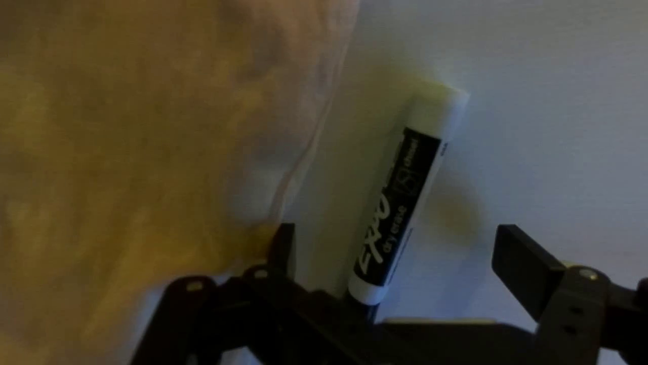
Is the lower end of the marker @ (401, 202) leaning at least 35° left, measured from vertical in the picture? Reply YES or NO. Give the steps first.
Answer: Ends: lower (358, 315); upper (445, 87)
Result: NO
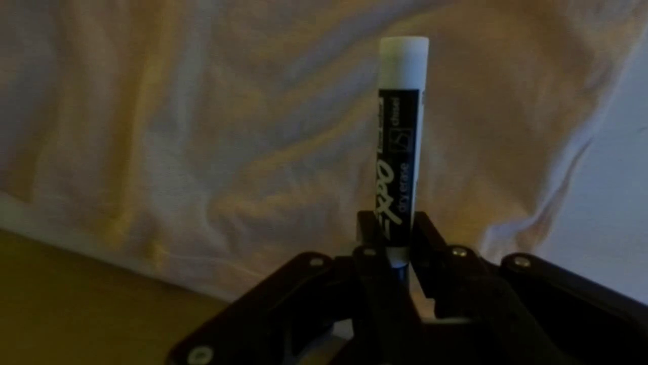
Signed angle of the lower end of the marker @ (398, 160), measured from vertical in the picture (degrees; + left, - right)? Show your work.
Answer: Ends: lower (392, 277); upper (405, 36)
Result: 3
